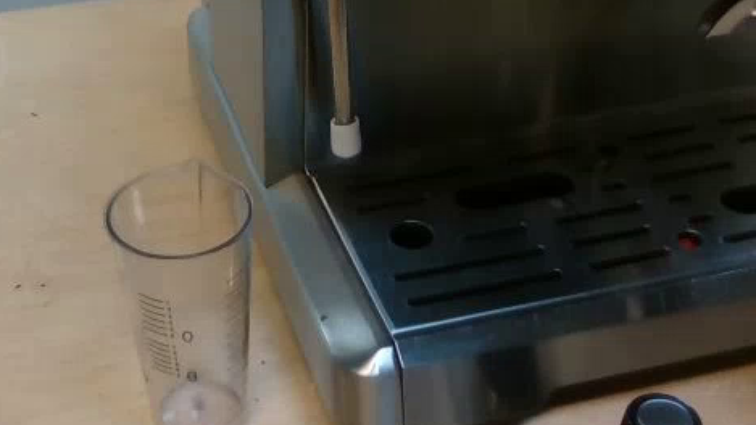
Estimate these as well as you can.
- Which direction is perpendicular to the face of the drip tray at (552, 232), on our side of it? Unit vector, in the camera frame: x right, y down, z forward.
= (0.06, -0.79, -0.62)
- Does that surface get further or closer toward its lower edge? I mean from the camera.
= Closer.
